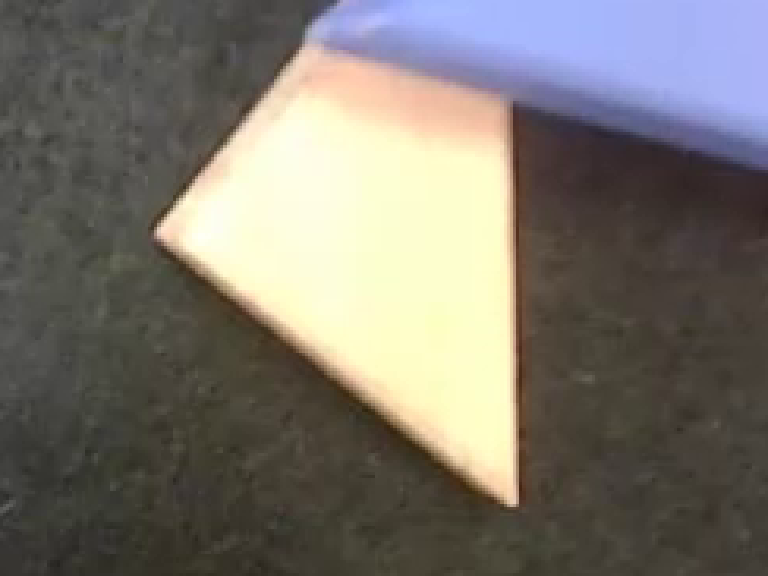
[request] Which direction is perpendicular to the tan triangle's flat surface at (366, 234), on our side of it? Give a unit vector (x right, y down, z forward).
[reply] (0.35, 0.14, -0.93)
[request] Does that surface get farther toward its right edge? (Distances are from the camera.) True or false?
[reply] True.
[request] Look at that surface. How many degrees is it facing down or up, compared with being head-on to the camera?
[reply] Down by 6°.
